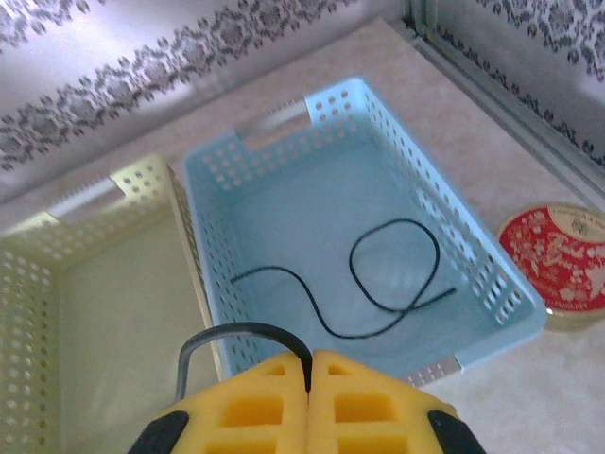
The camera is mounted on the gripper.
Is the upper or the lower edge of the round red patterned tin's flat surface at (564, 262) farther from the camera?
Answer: the upper edge
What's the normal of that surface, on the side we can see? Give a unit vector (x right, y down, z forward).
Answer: x=-0.27, y=-0.51, z=-0.82
